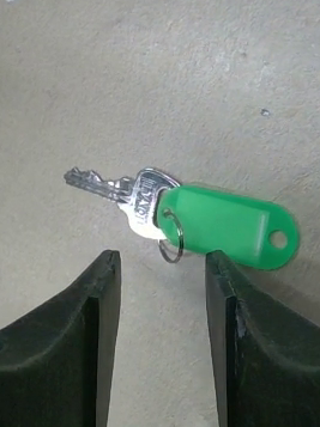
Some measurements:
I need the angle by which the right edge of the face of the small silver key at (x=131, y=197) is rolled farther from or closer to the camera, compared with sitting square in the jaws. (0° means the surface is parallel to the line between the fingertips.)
32 degrees closer
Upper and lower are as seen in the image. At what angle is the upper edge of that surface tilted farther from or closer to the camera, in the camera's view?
10 degrees closer
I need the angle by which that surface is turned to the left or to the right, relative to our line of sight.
36 degrees left
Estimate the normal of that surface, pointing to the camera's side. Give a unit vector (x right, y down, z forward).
x=-0.54, y=0.17, z=-0.83
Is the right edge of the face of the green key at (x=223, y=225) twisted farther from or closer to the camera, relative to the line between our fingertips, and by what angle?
28 degrees closer
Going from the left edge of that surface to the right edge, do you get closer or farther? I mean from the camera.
Closer
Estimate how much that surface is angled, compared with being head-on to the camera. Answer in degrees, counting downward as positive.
11
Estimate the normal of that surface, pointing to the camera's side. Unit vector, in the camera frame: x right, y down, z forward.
x=-0.48, y=0.15, z=-0.86
